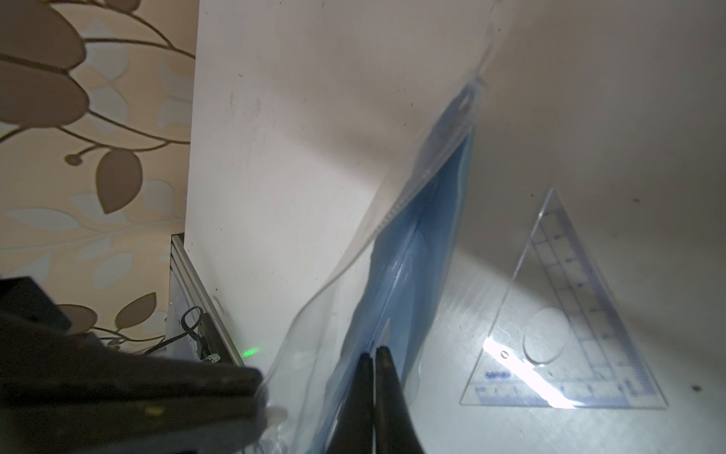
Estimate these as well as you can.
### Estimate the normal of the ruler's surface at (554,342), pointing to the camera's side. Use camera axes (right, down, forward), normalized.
x=-0.65, y=0.10, z=-0.75

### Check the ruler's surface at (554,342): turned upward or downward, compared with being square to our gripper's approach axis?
Upward.

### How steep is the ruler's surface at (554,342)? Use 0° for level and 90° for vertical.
2 deg.

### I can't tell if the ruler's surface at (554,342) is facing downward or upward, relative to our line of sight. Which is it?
Downward.

